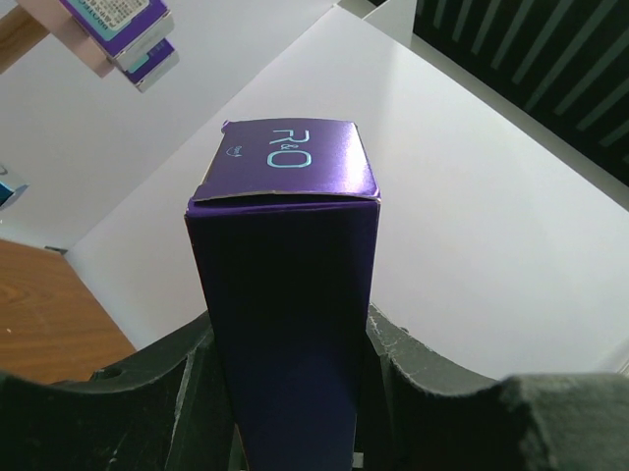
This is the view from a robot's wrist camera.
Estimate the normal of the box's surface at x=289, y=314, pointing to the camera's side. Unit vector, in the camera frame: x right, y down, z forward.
[0.07, 0.54, -0.84]
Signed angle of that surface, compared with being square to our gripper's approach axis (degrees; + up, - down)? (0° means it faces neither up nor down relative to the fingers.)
15
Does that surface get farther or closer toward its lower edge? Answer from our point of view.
farther
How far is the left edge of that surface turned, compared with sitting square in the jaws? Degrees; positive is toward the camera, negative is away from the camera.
4
